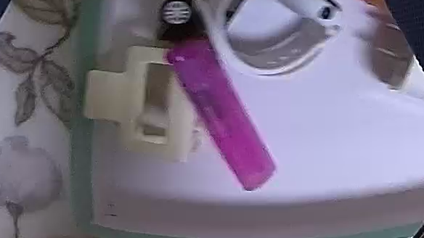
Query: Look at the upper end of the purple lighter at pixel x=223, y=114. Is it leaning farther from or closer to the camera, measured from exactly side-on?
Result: closer
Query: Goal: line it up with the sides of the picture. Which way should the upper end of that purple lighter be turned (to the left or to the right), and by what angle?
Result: turn it 29° right
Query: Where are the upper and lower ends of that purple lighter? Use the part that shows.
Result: x=185, y=40 and x=263, y=185
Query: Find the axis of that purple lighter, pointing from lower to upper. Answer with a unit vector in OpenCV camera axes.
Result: [-0.40, -0.78, -0.48]
